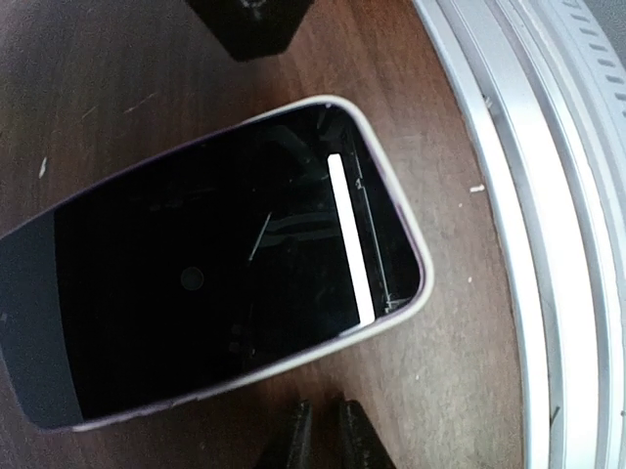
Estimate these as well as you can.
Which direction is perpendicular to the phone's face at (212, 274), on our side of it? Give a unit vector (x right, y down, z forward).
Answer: [0.00, -0.16, -0.99]
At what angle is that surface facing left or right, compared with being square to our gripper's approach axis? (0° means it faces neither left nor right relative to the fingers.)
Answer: 2 deg right
